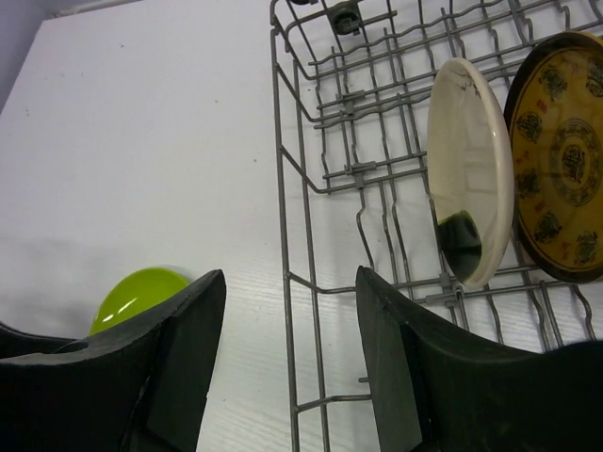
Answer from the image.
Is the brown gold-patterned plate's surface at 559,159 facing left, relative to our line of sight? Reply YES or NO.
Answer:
YES
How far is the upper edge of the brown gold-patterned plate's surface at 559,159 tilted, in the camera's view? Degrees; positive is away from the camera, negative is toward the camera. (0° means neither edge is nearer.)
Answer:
-8
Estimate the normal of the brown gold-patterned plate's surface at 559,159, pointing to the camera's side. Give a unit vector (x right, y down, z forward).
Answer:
x=-0.99, y=0.11, z=0.09
